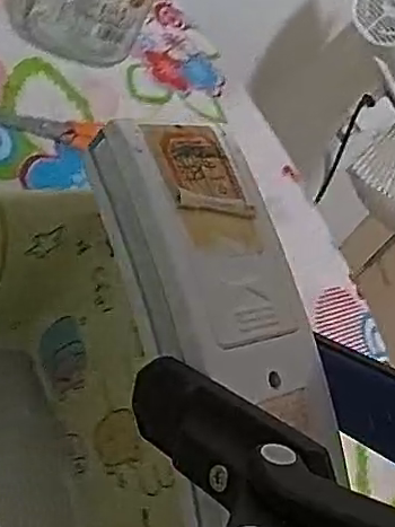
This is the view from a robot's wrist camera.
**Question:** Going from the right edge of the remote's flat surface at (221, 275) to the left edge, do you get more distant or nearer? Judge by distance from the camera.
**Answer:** nearer

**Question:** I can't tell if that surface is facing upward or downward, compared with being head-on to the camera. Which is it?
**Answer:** upward

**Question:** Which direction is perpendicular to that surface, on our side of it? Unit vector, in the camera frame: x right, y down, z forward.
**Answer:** (0.60, -0.42, -0.69)

